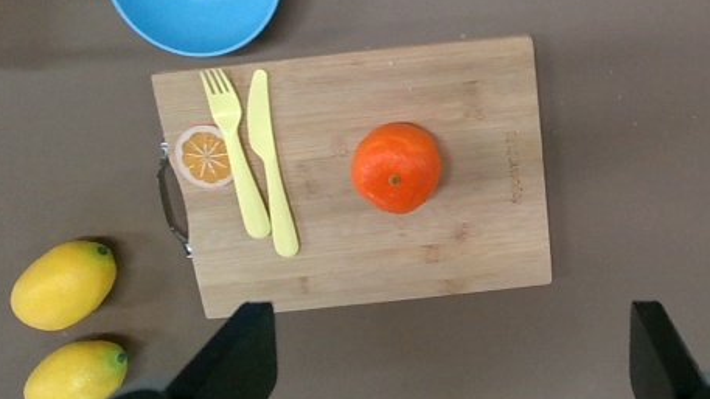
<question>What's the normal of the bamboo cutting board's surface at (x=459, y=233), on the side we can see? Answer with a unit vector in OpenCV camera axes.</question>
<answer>(-0.17, 0.38, -0.91)</answer>
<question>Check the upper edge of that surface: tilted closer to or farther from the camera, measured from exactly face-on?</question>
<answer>Closer</answer>
